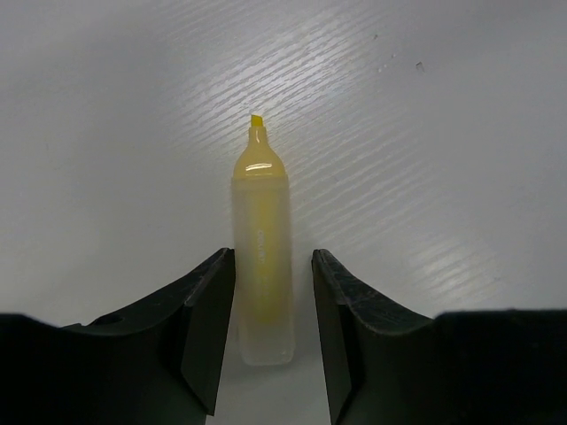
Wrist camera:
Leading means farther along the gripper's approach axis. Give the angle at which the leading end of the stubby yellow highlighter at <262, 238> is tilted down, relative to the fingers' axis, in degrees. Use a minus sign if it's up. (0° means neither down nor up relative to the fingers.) -42
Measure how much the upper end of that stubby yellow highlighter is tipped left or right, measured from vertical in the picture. Left by 3°.
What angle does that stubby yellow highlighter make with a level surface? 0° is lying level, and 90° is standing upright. 0°.
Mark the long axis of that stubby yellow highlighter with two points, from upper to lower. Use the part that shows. <256, 115> and <268, 365>
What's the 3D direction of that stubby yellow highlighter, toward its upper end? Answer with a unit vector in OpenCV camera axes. [-0.04, -1.00, -0.03]
